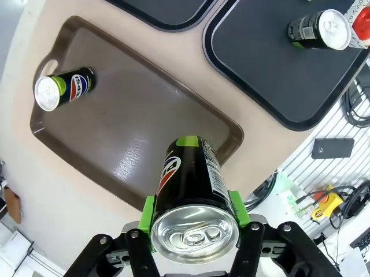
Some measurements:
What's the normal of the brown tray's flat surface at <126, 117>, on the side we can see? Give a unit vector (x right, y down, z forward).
[-0.09, 0.42, -0.90]
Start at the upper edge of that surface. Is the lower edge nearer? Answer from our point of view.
Nope.
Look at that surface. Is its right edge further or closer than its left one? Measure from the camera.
Closer.
